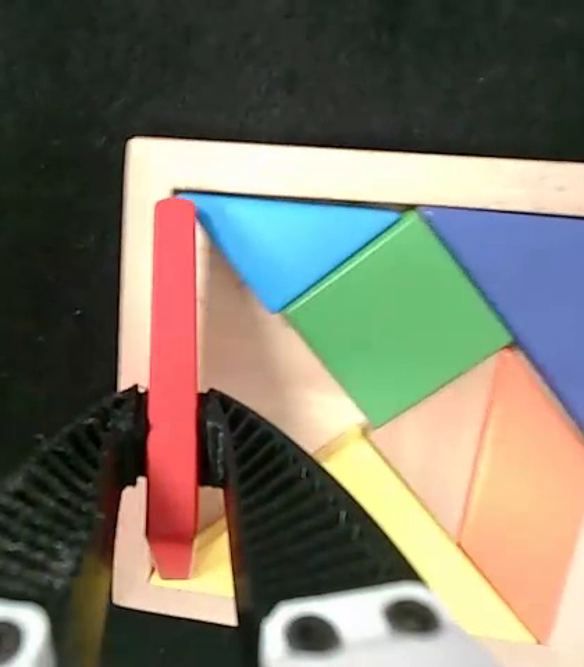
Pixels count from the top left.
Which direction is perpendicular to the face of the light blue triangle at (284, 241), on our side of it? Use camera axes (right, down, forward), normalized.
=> (-0.02, 0.25, -0.97)
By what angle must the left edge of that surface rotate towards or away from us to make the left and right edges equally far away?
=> turn it towards us by 2°
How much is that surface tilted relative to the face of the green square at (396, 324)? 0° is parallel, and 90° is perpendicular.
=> 2°
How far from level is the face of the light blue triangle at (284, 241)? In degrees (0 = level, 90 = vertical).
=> 2°
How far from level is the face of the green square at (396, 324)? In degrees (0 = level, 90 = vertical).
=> 1°
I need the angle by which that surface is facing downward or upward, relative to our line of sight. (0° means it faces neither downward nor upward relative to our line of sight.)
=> down by 14°
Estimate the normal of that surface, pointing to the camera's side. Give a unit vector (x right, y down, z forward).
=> (-0.05, 0.25, -0.97)
